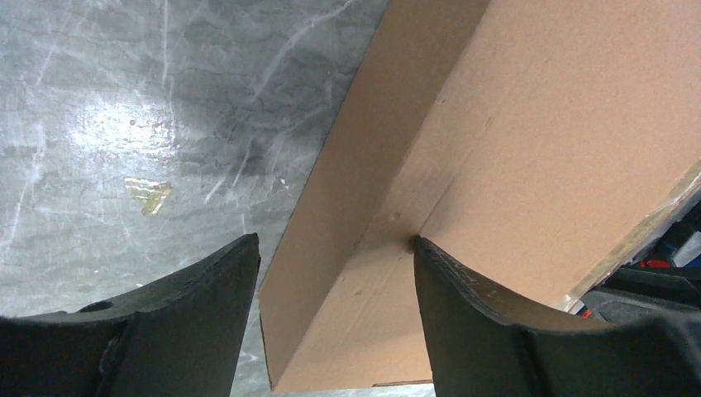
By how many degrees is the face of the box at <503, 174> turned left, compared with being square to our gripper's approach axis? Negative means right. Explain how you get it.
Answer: Normal (right, down, forward): (0.32, 0.55, -0.77)
Fingers: (0.01, -0.77, 0.64)
Result: -19
